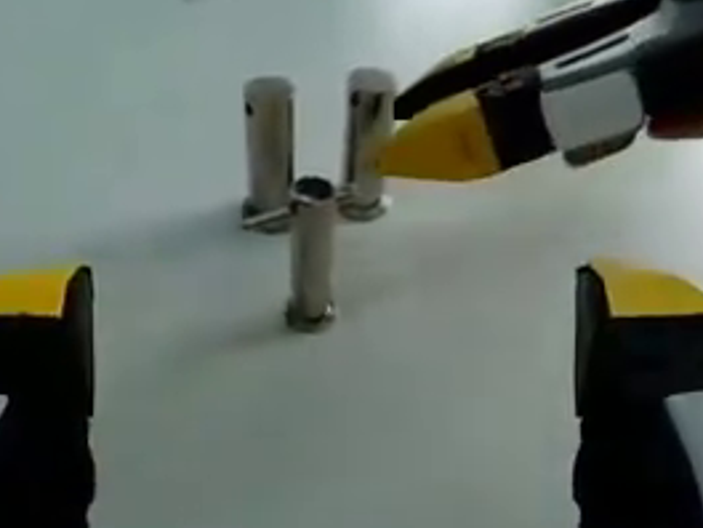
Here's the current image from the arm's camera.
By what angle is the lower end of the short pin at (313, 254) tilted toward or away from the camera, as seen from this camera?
away from the camera by 48 degrees

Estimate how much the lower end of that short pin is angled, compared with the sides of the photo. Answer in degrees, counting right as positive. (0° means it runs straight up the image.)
-3

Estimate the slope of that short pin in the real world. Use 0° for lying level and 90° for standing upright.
89 degrees

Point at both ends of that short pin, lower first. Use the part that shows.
(309, 332) and (316, 177)

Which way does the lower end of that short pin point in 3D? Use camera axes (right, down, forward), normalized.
[-0.07, 0.67, 0.74]

